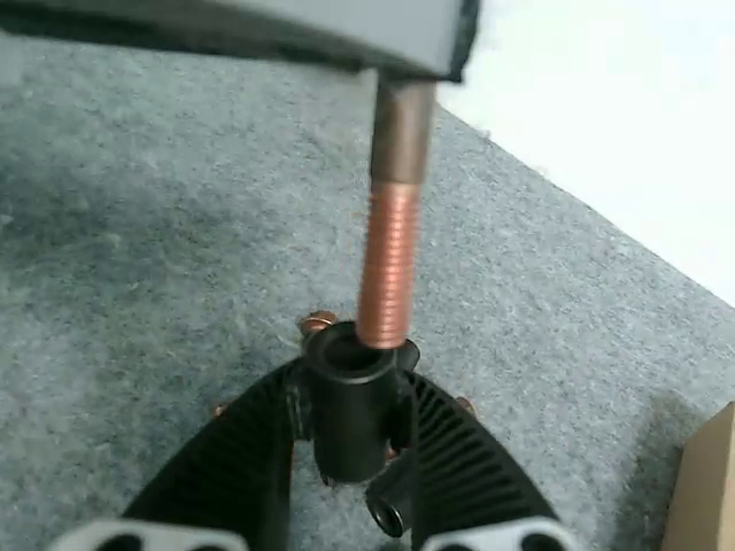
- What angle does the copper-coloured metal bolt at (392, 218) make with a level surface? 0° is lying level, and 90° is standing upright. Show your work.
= Ends: lower (378, 348); upper (406, 80)
Axis, upper to lower (right, down, forward): (-0.09, 0.95, 0.29)
Up: (0.29, -0.69, -0.66)
Result: 61°.
